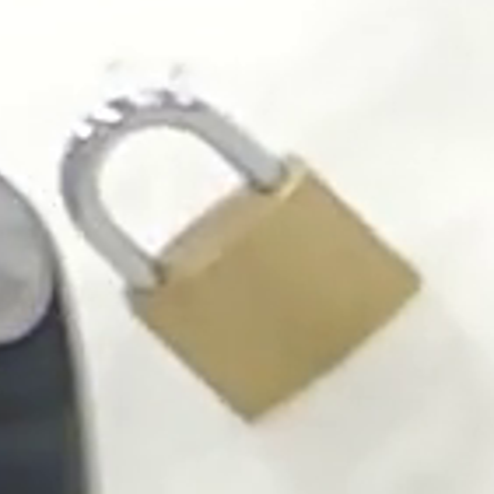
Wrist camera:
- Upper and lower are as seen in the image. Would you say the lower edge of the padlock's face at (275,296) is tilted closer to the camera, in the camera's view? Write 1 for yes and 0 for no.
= 0
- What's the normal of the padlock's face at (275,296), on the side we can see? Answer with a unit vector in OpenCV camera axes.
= [0.28, 0.49, -0.83]
